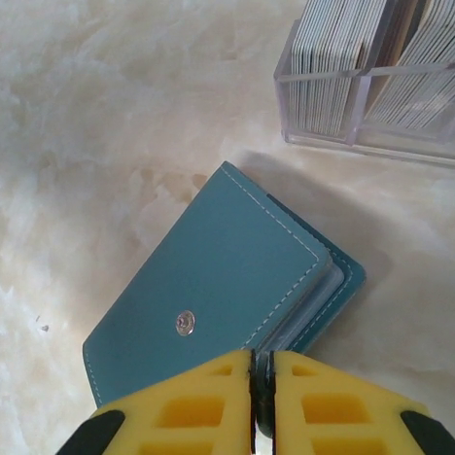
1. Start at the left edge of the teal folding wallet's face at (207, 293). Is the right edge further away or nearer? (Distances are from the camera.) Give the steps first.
Normal (right, down, forward): x=-0.63, y=-0.33, z=-0.71
Result: Nearer.
